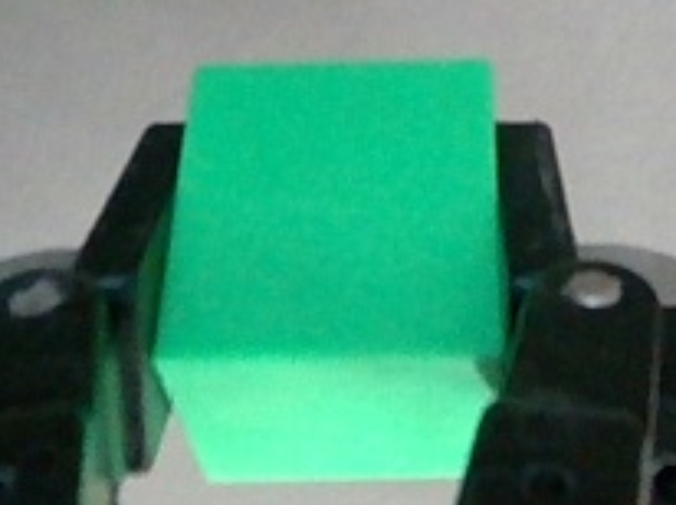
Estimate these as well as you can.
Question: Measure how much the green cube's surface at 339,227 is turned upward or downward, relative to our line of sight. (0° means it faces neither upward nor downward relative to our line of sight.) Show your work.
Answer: Normal (right, down, forward): (-0.02, -0.43, -0.90)
Result: upward by 26°

